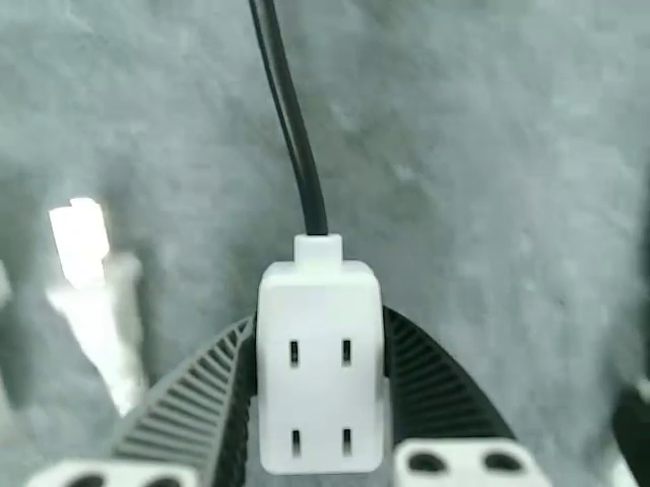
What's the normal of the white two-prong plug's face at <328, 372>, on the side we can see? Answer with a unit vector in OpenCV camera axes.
[0.02, 0.18, -0.98]
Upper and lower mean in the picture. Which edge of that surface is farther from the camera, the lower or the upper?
the lower edge
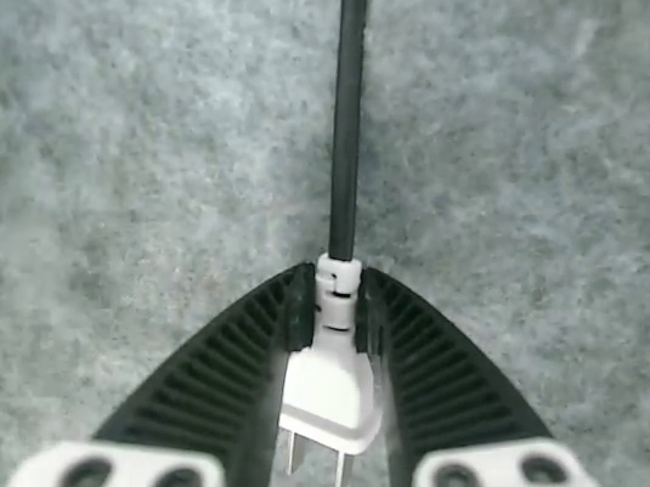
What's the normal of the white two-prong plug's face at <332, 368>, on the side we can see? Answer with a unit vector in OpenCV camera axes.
[-0.24, 0.28, -0.93]
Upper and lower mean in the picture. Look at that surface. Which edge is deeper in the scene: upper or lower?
the lower edge
